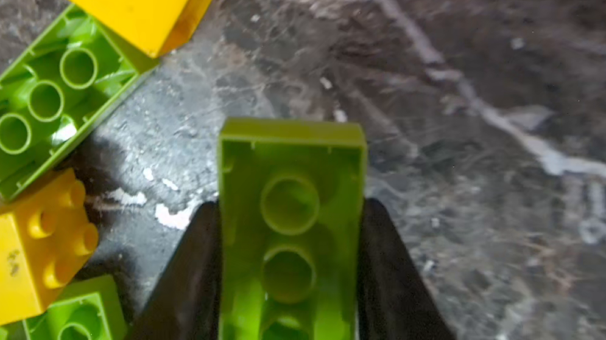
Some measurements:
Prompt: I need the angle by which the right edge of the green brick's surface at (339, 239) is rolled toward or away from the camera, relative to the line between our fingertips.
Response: 4° toward.

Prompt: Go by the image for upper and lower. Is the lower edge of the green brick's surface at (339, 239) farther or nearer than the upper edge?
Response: Farther.

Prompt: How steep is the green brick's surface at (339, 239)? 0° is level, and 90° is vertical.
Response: 1°.

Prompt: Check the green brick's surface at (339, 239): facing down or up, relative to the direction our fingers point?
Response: Up.

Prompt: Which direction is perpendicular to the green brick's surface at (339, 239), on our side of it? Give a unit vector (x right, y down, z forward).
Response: [-0.03, 0.41, -0.91]

